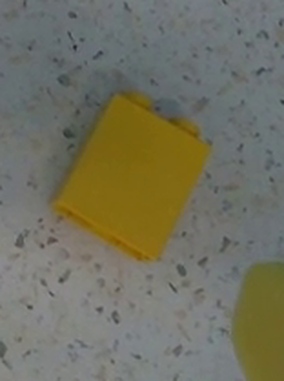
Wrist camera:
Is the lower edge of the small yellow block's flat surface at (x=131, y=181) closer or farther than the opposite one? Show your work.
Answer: Normal (right, down, forward): [0.29, -0.12, -0.95]
Result: Closer.
